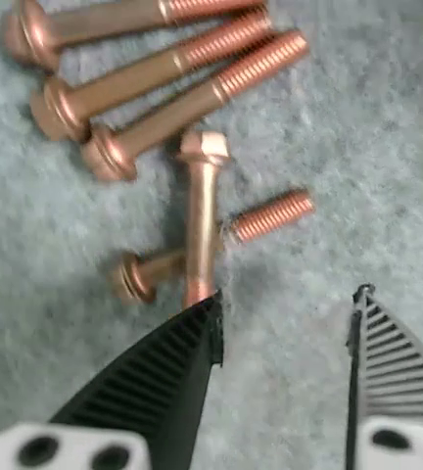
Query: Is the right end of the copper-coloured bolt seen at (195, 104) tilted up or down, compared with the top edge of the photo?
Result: Up.
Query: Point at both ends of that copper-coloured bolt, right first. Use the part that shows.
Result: (303, 36) and (90, 169)
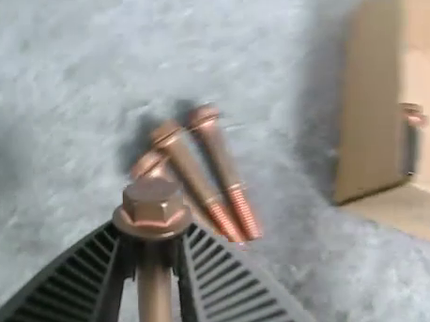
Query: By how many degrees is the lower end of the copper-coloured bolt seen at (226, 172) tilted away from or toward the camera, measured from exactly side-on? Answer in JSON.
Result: {"direction": "toward", "degrees": 4}
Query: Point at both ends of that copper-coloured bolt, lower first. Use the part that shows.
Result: (255, 239) and (199, 107)
